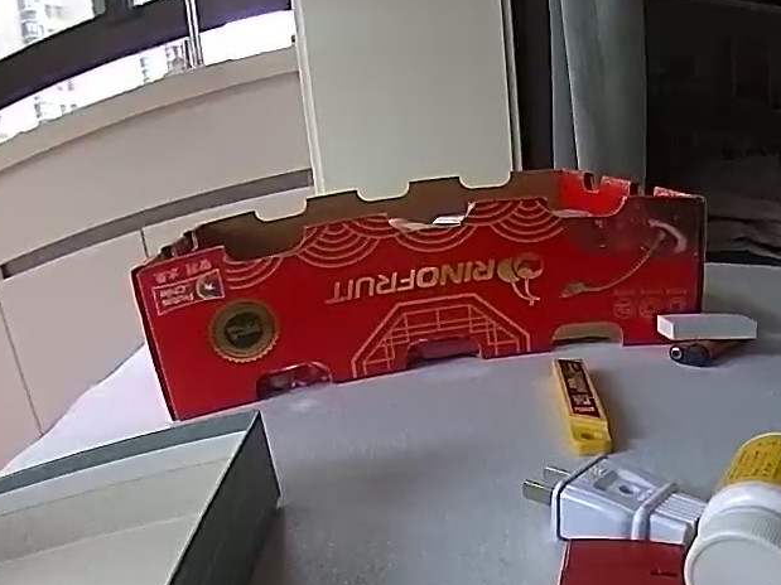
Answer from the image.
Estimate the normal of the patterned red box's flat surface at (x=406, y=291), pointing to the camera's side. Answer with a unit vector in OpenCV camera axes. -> (0.10, 0.20, -0.97)
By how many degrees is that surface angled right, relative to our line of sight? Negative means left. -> 7
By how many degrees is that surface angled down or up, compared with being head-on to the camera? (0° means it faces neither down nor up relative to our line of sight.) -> 12° down
